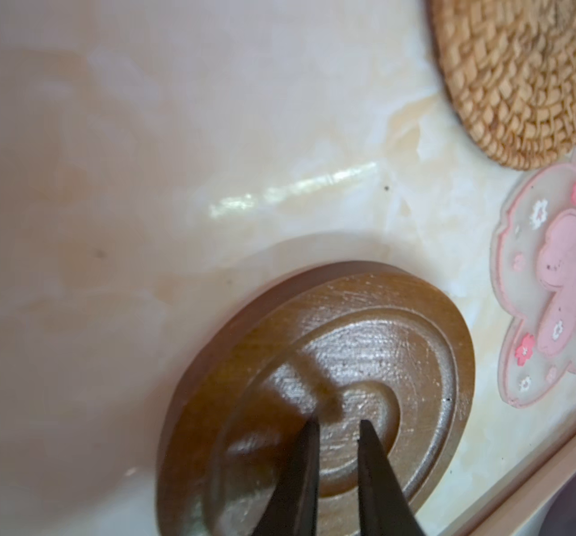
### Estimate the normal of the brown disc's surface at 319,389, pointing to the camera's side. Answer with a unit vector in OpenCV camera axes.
[0.29, 0.28, -0.92]

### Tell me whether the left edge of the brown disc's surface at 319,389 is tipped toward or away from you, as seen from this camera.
Toward

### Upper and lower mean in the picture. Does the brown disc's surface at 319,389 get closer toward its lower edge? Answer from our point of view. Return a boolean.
False

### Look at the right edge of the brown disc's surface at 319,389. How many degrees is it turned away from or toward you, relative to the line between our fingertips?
26 degrees away

